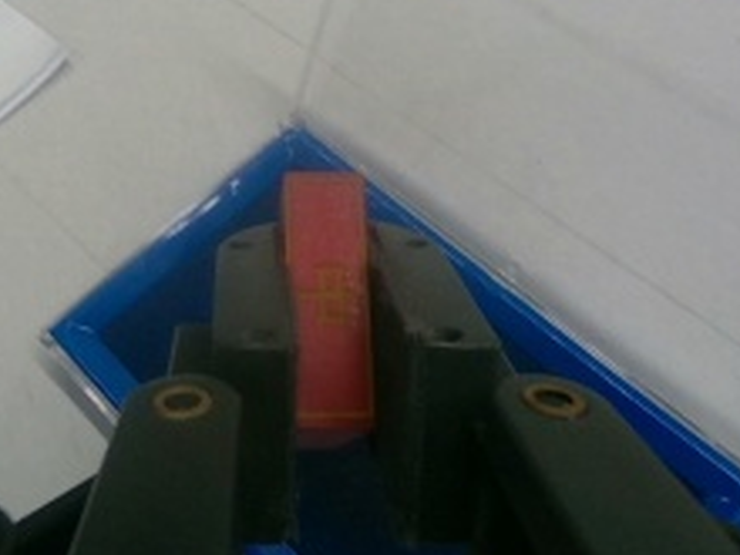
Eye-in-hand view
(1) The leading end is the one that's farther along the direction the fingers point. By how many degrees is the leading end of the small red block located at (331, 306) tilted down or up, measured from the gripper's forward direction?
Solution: Up by 47 degrees.
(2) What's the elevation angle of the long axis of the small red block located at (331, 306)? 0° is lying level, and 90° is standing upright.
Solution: 2 degrees.
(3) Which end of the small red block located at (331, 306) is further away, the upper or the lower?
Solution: Upper.
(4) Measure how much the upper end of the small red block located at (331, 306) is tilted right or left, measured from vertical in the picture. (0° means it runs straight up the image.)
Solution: Left by 3 degrees.
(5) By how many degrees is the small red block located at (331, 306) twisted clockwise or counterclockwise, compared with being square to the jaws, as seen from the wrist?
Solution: Counterclockwise by 1 degree.
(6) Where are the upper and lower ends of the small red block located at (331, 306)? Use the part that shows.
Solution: (324, 171) and (338, 444)
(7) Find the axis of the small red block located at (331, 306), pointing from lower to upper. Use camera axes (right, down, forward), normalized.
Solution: [-0.07, -0.93, 0.37]
